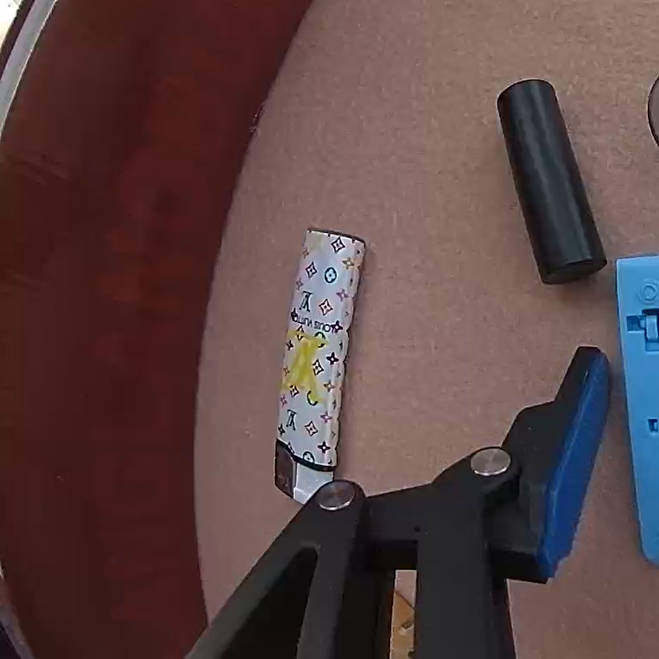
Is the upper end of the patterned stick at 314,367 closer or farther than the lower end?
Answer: Closer
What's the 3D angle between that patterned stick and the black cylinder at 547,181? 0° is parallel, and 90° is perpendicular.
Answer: 27 deg
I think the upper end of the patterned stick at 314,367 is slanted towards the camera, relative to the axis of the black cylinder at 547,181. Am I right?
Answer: Yep
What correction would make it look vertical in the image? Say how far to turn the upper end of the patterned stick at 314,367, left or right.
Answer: Turn it 7 deg left
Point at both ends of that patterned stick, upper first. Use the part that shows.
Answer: 338,231 and 306,503
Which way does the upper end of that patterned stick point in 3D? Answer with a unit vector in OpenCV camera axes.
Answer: [0.19, -0.98, -0.08]
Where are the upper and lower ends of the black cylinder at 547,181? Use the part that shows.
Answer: 522,80 and 576,282
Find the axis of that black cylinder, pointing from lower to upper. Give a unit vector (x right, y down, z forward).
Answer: [-0.16, -0.96, 0.22]
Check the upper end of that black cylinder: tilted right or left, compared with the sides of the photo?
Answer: Left
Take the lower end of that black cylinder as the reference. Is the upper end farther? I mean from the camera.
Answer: Yep
